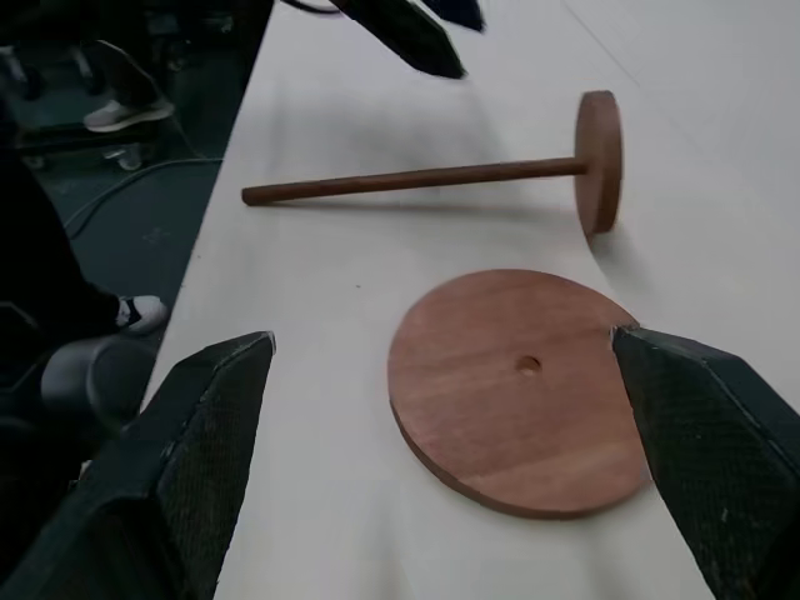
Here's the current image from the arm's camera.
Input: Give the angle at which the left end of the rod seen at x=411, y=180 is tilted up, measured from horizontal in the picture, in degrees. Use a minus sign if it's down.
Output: -5
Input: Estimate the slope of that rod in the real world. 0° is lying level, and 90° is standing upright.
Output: 8°
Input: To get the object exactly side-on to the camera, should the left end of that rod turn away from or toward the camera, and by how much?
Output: Turn it 7° toward the camera
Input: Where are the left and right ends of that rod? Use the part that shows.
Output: x=242, y=196 and x=586, y=165
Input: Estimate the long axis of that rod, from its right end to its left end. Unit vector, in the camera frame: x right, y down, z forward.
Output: (-0.99, 0.05, 0.15)
